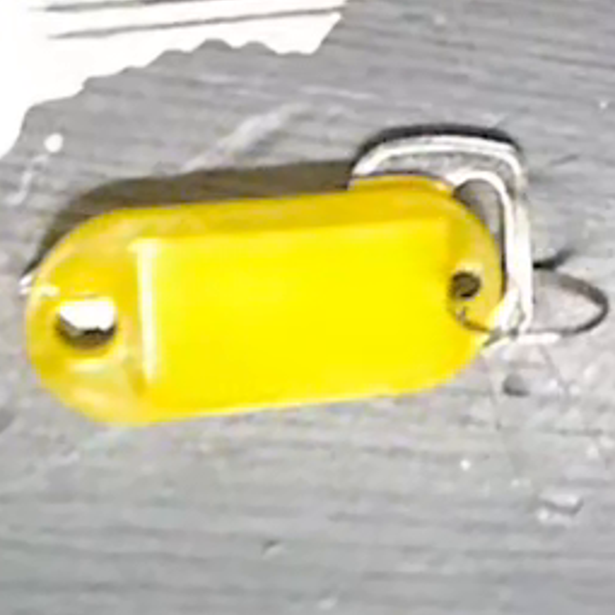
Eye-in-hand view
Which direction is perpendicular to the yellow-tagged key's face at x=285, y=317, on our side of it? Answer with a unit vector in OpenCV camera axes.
[0.07, 0.42, -0.90]

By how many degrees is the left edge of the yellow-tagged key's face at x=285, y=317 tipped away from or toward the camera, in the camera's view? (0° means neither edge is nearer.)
4° toward the camera

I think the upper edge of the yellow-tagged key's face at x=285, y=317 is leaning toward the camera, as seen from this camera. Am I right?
yes

